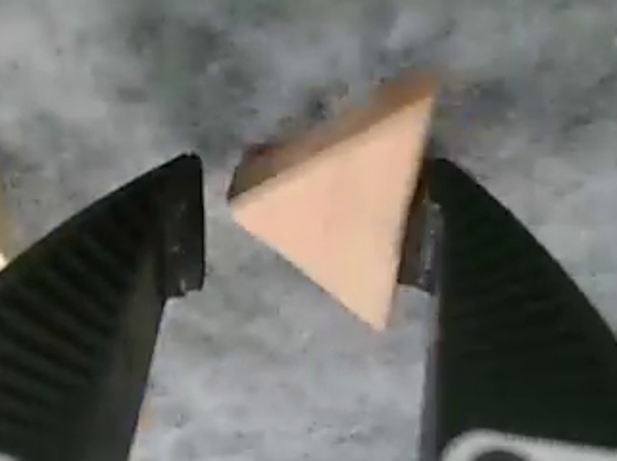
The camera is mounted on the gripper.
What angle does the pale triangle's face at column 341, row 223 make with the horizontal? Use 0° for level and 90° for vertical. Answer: 5 degrees
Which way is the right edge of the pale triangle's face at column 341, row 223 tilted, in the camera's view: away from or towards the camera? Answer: away
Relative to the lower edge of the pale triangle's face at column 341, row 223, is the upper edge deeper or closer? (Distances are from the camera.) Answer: closer
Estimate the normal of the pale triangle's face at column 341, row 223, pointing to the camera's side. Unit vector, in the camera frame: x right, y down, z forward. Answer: [0.08, 0.67, -0.74]
